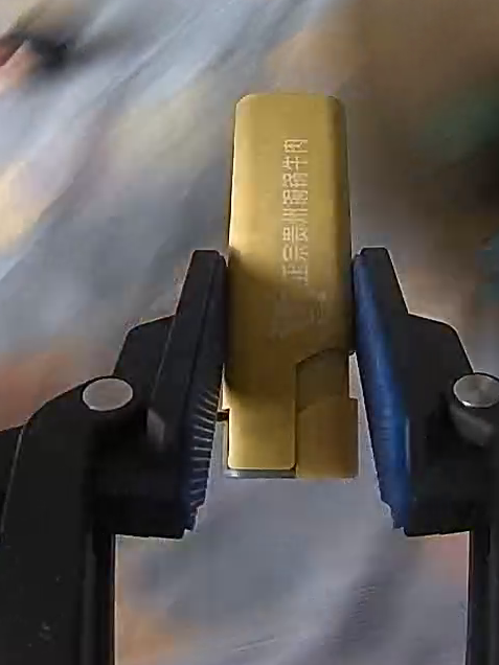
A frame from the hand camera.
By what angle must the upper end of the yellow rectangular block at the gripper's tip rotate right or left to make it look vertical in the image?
0°
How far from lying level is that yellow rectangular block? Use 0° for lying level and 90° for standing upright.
7°
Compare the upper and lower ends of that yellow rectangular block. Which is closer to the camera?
the lower end
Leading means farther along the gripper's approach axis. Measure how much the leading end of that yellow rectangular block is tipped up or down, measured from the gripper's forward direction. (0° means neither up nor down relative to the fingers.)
up by 40°
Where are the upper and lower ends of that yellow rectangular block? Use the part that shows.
(288, 92) and (286, 480)
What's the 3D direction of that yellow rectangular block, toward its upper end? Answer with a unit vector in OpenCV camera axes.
[0.03, -0.97, 0.25]
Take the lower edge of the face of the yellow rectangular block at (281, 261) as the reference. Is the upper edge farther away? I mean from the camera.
yes
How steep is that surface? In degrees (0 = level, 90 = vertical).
7°
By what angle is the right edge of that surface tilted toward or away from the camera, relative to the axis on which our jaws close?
0°
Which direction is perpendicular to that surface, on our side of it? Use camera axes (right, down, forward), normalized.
[-0.04, -0.26, -0.96]
